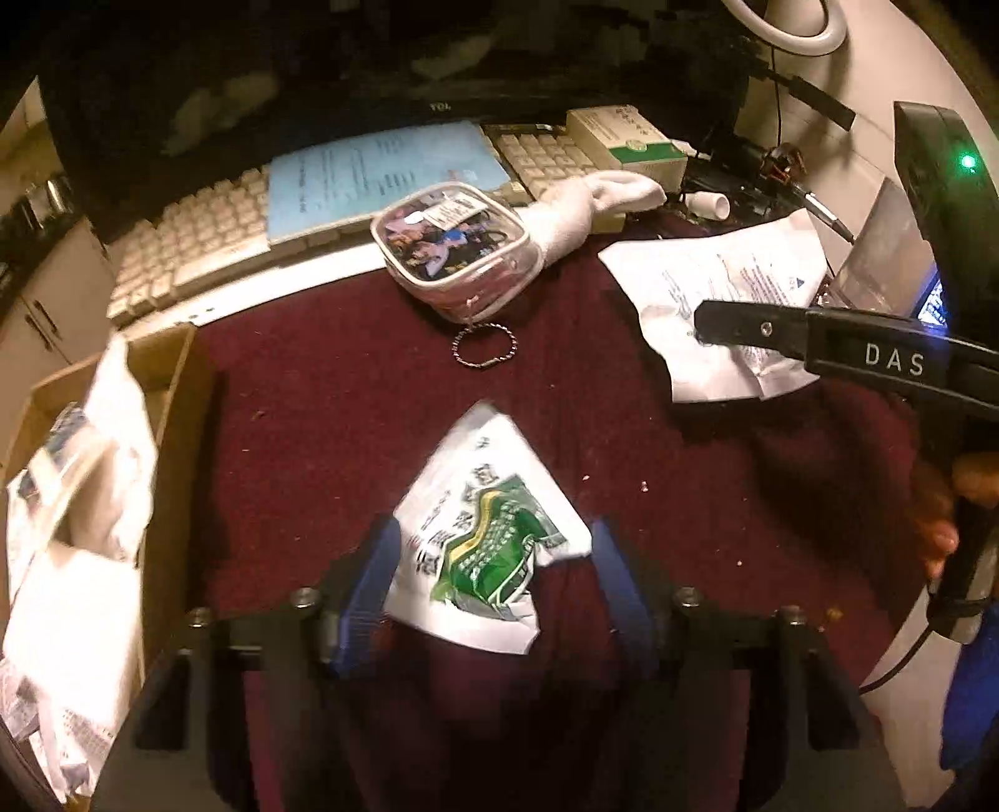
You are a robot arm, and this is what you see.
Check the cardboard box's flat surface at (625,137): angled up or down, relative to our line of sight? up
